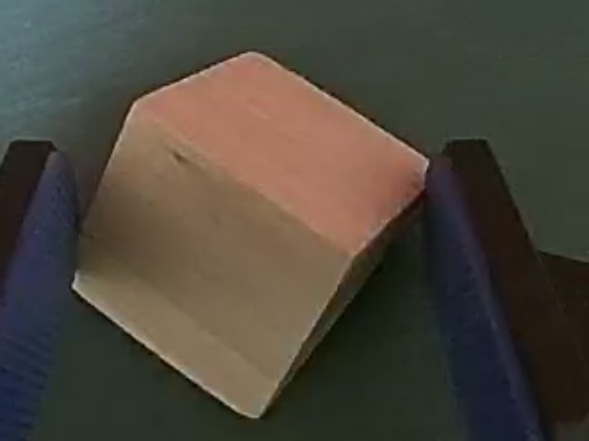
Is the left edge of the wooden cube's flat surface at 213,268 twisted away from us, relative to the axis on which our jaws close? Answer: Yes
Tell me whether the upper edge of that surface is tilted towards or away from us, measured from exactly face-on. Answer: Towards
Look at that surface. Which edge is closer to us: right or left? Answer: Right
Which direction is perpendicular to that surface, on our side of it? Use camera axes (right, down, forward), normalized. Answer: x=-0.42, y=0.38, z=-0.83
